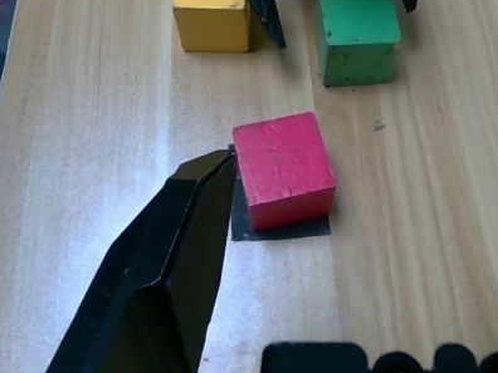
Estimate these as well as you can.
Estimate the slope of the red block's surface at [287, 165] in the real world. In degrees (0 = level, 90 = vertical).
3°
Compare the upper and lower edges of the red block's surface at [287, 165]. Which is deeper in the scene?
The upper edge
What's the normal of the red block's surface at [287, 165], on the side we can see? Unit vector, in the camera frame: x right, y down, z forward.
[-0.06, -0.34, -0.94]
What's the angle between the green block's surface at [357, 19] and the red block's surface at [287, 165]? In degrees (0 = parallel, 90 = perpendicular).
2°
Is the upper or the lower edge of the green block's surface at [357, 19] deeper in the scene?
The upper edge
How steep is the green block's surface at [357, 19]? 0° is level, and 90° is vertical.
1°
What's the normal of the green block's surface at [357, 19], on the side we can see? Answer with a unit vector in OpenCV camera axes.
[-0.08, -0.37, -0.92]
